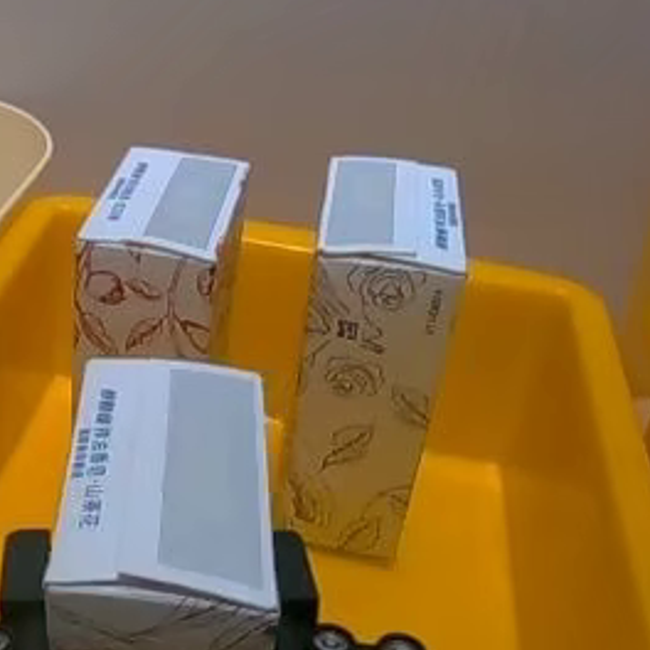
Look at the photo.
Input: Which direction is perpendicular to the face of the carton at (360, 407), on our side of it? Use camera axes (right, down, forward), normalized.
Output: (-0.08, 0.53, -0.85)
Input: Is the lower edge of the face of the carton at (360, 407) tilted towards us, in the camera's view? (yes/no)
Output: no
